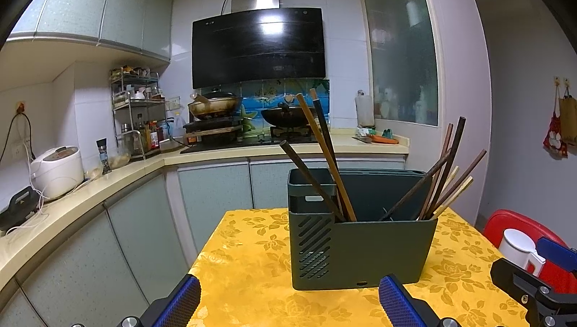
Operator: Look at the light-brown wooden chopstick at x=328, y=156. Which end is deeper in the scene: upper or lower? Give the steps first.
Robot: Ends: upper x=298, y=93; lower x=354, y=221
Axis, lower to upper (right, down, forward): x=-0.44, y=-0.87, z=-0.21
Result: lower
